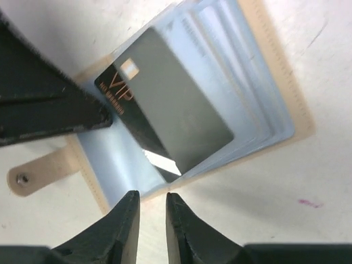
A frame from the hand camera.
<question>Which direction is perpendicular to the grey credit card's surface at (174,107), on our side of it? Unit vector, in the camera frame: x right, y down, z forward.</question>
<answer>x=-0.25, y=0.13, z=-0.96</answer>
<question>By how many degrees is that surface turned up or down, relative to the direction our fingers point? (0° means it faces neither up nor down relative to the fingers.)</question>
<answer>36 deg up</answer>
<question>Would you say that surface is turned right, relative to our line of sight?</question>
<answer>no</answer>
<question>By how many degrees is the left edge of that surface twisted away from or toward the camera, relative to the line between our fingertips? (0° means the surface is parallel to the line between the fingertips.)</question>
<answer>18 deg away</answer>
